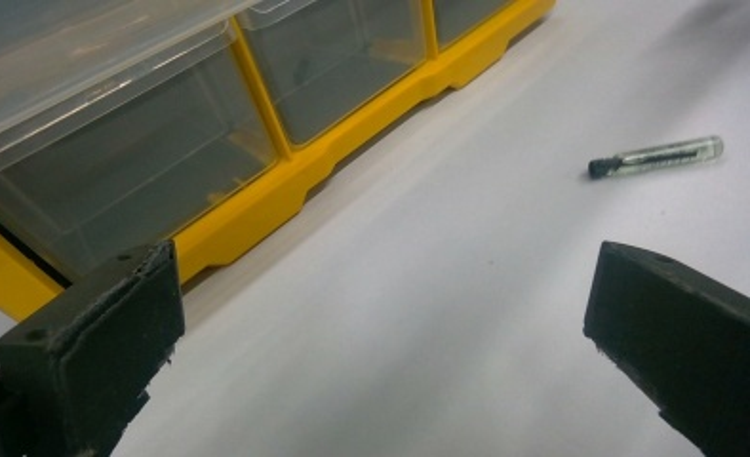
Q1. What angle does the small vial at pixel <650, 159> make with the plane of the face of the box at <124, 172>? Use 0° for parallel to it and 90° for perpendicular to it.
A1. 42°

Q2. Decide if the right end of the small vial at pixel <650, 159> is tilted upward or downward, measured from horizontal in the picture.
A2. up

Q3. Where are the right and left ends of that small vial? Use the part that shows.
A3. <722, 145> and <588, 170>

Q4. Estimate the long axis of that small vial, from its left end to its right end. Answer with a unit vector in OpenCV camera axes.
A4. (0.98, -0.17, -0.11)

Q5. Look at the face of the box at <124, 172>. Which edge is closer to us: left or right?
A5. left

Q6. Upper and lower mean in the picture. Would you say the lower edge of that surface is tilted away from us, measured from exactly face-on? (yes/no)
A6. yes

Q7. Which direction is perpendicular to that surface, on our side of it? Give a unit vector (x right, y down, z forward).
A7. (0.70, 0.44, -0.57)

